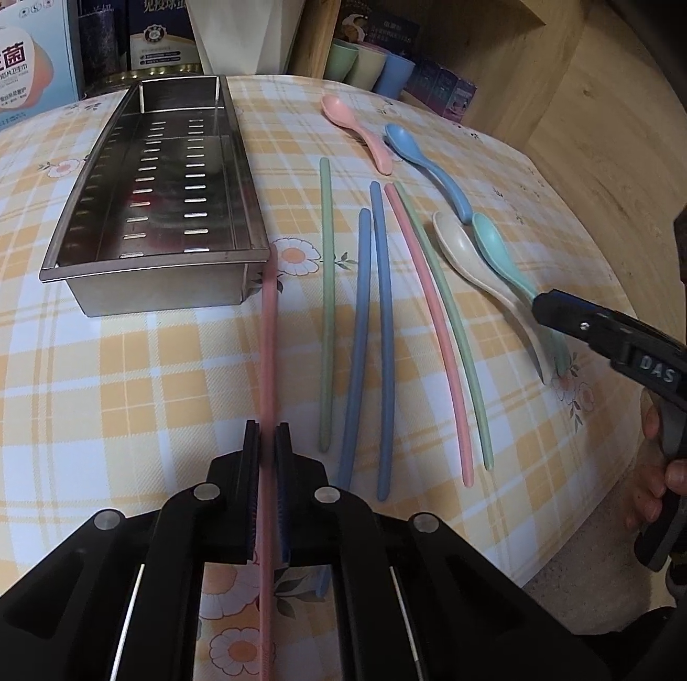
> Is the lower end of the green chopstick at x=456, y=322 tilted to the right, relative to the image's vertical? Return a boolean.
true
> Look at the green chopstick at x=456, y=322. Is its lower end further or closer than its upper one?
closer
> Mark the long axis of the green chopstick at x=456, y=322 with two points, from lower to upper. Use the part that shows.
x=490, y=470 and x=395, y=182
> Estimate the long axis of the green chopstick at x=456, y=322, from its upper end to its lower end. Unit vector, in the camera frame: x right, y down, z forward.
(0.15, 0.89, -0.43)
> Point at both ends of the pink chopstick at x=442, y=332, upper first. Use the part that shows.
x=387, y=184 and x=470, y=486
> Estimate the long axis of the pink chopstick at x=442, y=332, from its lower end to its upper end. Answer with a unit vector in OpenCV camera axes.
(-0.12, -0.88, 0.45)
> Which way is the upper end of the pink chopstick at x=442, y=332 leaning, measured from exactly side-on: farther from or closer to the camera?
farther
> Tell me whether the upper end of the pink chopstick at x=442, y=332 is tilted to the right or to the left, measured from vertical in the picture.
left
